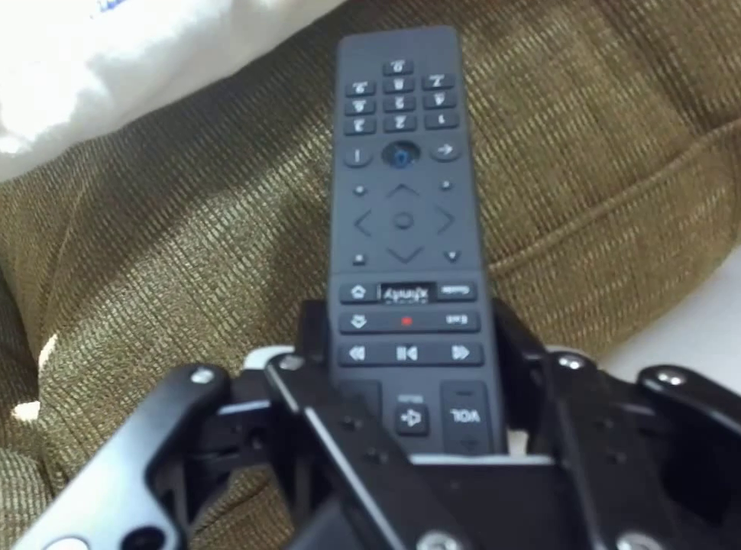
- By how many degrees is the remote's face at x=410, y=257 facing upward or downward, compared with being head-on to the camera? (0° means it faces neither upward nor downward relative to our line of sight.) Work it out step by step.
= Normal (right, down, forward): (-0.03, -0.47, -0.88)
Result: Upward by 30°
